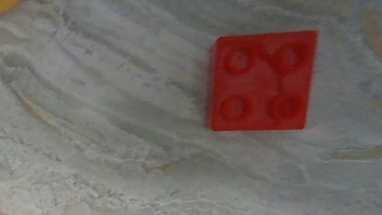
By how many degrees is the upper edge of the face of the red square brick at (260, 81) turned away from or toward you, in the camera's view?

4° away

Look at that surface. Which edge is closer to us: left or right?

left

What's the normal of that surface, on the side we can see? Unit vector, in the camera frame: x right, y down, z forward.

(0.08, -0.03, -1.00)

